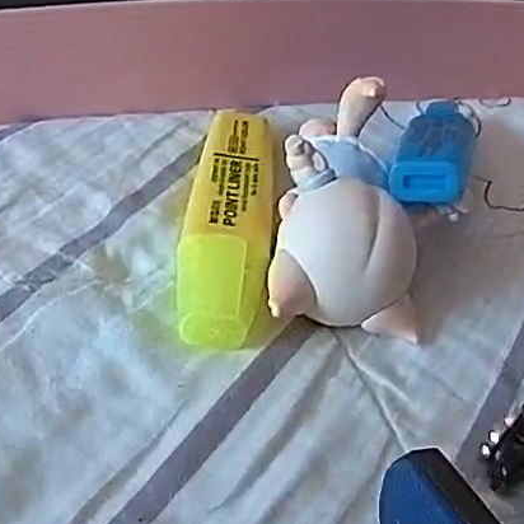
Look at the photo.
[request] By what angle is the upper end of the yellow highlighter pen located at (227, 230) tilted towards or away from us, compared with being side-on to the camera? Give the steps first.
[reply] Ends: upper (240, 111); lower (212, 348)
Axis, lower to upper (right, down, forward): [0.05, -0.66, 0.75]
Result: 52° away from us
